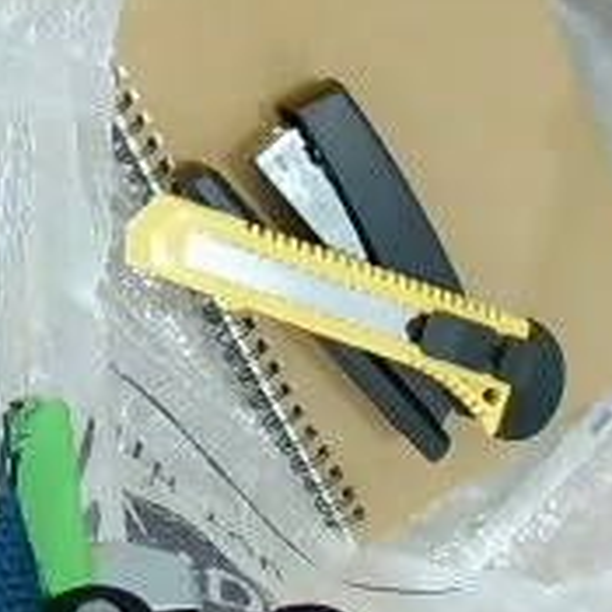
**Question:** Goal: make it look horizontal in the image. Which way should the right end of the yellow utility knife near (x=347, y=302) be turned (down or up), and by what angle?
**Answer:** turn it up by 22 degrees

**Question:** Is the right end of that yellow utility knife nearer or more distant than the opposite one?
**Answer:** more distant

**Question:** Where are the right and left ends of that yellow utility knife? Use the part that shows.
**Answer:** (x=564, y=387) and (x=131, y=216)

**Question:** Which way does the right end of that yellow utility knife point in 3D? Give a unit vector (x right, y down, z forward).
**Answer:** x=0.84, y=0.33, z=0.43

